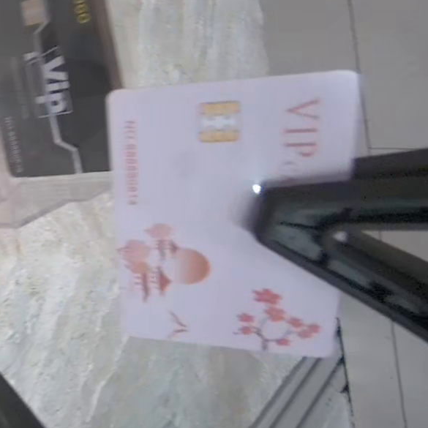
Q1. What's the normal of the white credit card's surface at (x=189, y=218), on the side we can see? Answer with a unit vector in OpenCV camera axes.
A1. x=0.18, y=0.41, z=-0.90

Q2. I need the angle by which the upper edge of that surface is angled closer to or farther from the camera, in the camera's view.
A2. 25 degrees closer to the camera.

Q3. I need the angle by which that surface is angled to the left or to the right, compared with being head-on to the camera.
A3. 10 degrees to the right.

